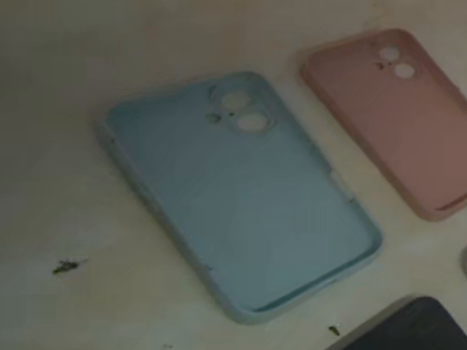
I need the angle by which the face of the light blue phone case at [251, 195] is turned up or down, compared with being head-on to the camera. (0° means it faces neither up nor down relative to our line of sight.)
Up by 33 degrees
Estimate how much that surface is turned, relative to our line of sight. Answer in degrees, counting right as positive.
12
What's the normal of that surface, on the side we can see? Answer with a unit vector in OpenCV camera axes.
(0.18, -0.55, -0.82)
